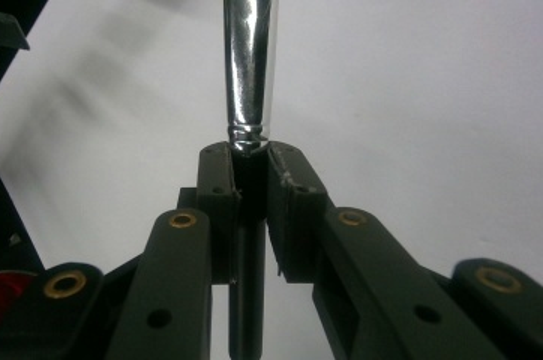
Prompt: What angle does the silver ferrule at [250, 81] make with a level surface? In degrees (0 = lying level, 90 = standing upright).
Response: 29°

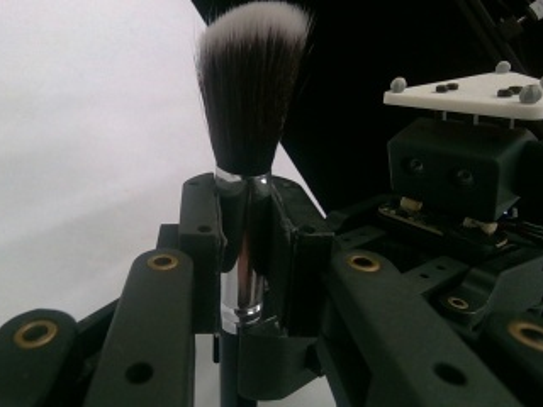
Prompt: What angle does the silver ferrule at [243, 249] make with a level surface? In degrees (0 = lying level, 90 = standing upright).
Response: 28°

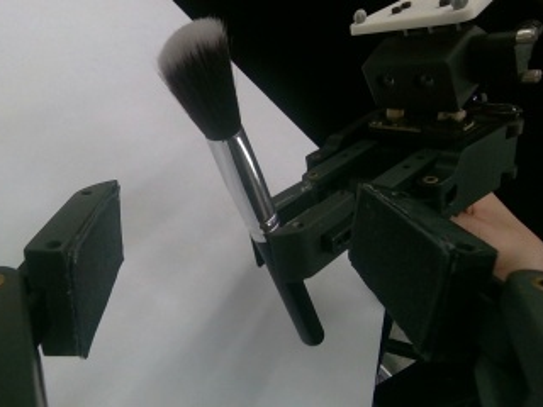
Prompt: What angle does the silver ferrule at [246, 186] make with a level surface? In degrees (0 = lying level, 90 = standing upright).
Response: 31°

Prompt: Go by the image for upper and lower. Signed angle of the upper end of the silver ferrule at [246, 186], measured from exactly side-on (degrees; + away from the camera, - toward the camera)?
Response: -31

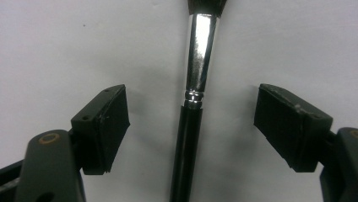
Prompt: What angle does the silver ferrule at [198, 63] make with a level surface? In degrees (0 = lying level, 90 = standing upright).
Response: 0°

